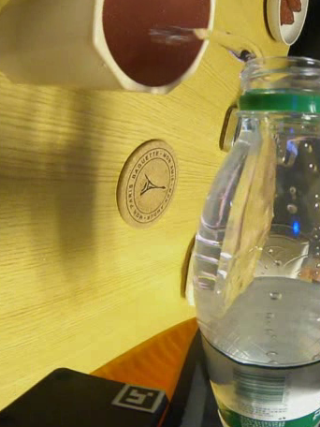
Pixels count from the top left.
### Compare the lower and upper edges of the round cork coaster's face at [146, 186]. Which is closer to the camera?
upper

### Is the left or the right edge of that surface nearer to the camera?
left

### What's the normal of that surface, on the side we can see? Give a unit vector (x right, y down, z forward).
[0.81, 0.18, -0.55]

